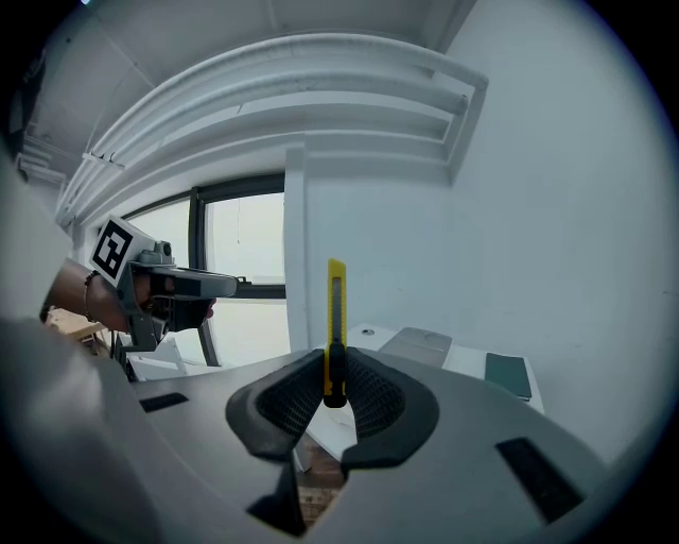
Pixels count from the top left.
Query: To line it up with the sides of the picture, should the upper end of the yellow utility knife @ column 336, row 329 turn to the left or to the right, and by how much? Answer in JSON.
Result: {"turn": "left", "degrees": 1}
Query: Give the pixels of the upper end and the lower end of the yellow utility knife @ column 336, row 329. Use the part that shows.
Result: column 337, row 258 and column 335, row 407
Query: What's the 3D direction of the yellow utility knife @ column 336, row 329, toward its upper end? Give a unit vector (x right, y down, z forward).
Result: [0.01, -0.95, 0.30]
